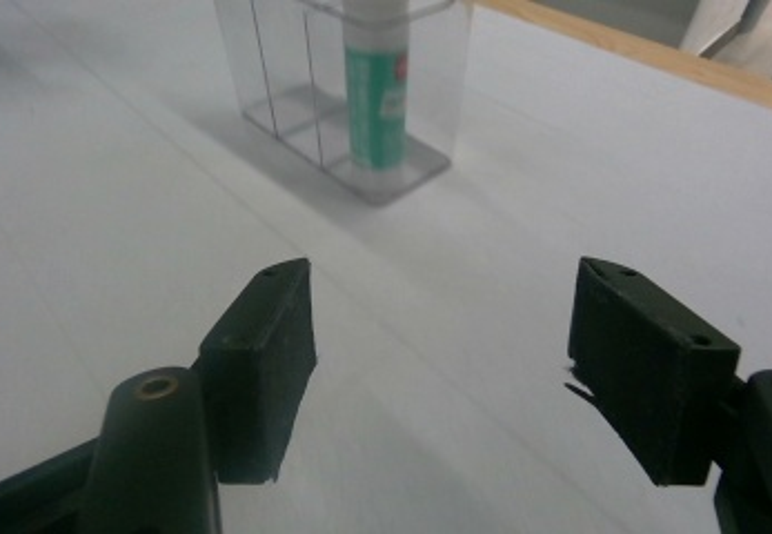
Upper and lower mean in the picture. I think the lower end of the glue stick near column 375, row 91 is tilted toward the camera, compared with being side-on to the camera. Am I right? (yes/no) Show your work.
Ends: lower column 375, row 172; upper column 375, row 0
Axis, upper to lower (right, down, forward): (-0.01, 0.62, 0.78)
Result: No.
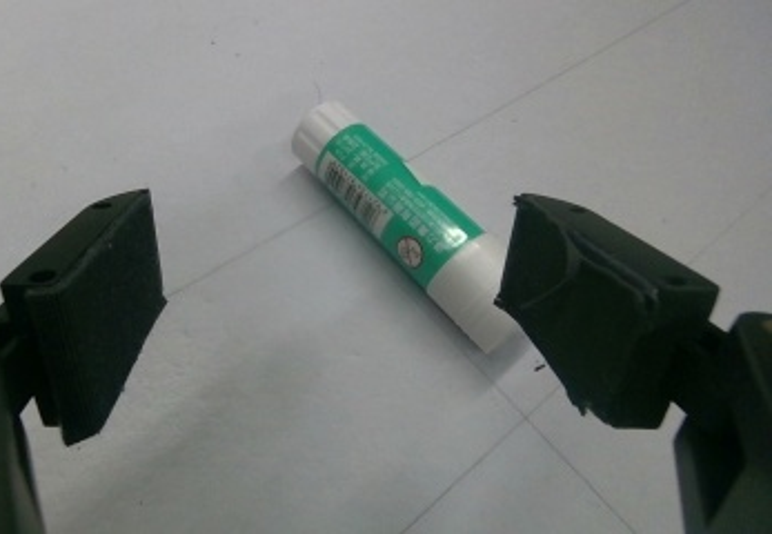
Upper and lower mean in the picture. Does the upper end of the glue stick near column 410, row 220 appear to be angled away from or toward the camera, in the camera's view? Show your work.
Ends: upper column 308, row 113; lower column 515, row 332
Axis, lower to upper (right, down, forward): (-0.63, -0.73, 0.26)
Result: Away.
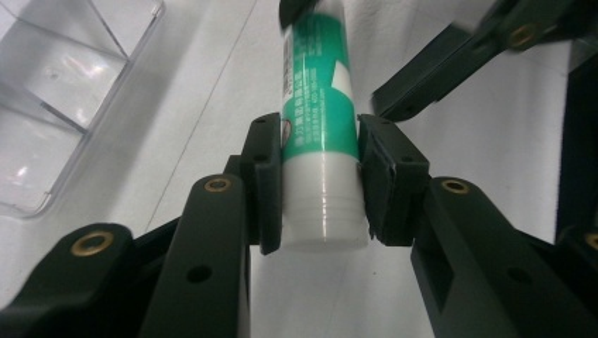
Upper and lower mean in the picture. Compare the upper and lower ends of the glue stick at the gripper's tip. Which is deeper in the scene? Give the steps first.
Ends: upper column 309, row 3; lower column 328, row 250
Axis, lower to upper (right, down, forward): (-0.05, -0.95, 0.32)
Result: Upper.
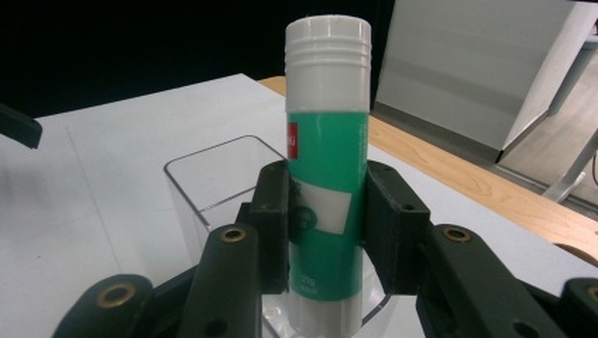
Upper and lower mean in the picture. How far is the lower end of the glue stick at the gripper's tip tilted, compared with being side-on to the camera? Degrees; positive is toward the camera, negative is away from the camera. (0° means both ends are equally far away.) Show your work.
Ends: lower column 323, row 337; upper column 332, row 15
Axis, upper to lower (right, down, forward): (-0.02, 0.99, 0.12)
Result: -10
